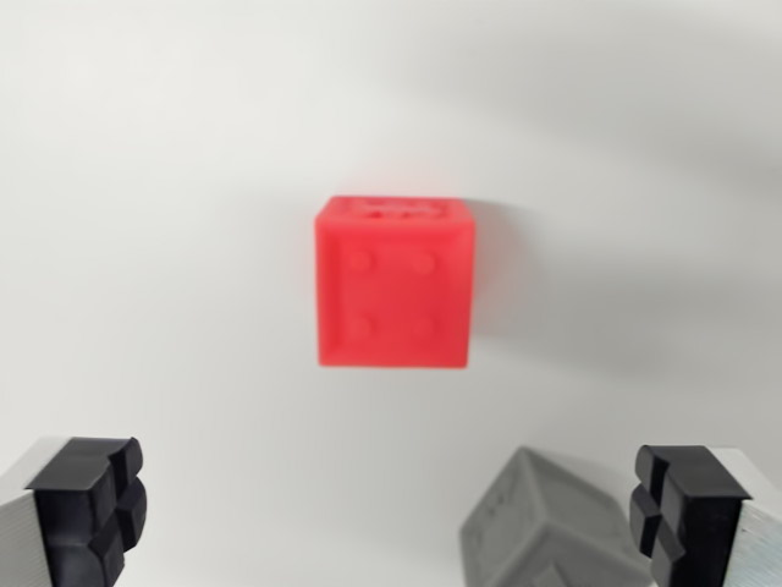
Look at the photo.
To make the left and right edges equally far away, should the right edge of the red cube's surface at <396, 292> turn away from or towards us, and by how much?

turn it 2 degrees towards us

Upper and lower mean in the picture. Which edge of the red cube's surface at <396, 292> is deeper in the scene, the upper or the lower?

the lower edge

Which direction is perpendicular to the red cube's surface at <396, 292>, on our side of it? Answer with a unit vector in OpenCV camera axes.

(0.03, 0.26, -0.97)

